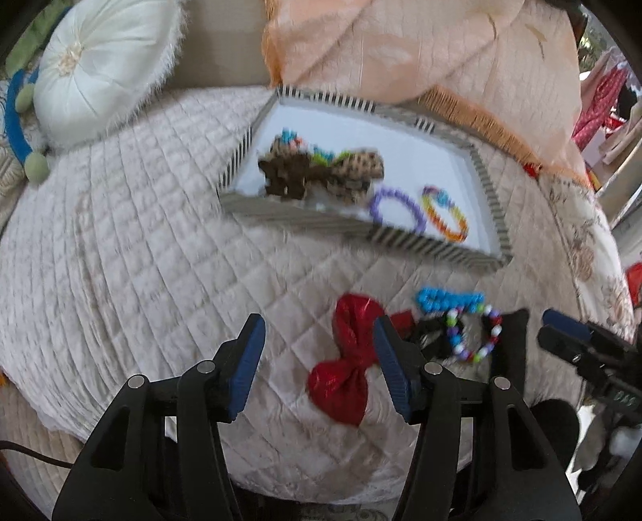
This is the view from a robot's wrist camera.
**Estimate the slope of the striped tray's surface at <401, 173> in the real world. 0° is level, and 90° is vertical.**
0°

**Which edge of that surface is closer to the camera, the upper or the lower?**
lower

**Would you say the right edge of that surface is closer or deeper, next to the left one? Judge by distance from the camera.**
deeper

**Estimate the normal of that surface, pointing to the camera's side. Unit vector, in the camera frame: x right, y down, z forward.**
(0.16, -0.43, -0.89)

